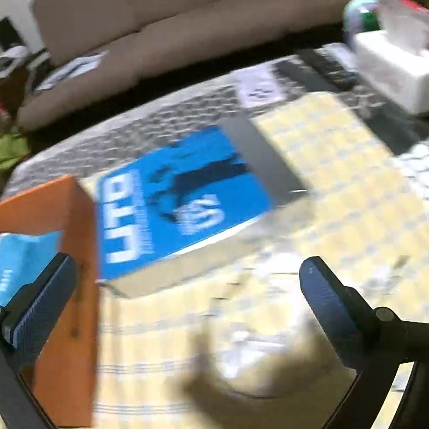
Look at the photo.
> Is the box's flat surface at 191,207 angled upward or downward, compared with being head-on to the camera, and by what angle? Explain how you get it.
Normal (right, down, forward): (-0.25, -0.54, -0.81)
Result: 36° up
